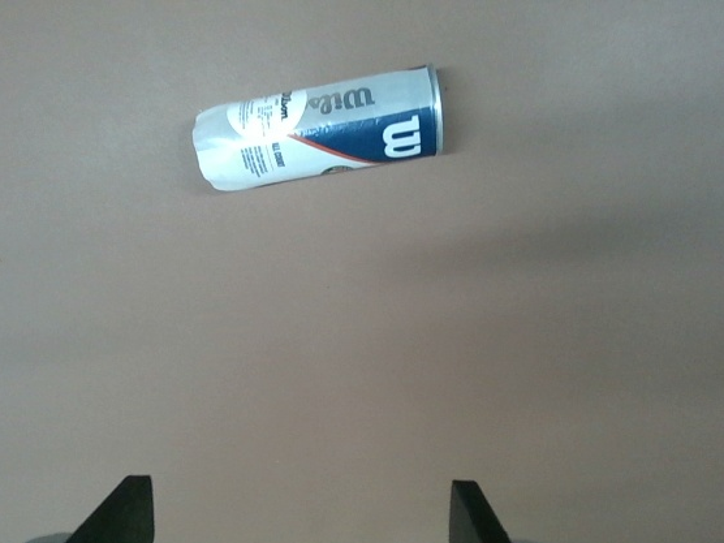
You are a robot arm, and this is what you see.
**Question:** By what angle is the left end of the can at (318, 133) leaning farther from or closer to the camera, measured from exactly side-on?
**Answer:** 7° farther from the camera

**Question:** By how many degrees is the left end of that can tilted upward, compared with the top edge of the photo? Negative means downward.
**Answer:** -12

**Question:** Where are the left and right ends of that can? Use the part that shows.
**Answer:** (198, 159) and (441, 107)

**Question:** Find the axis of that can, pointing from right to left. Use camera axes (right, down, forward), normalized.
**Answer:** [-0.98, 0.17, 0.08]

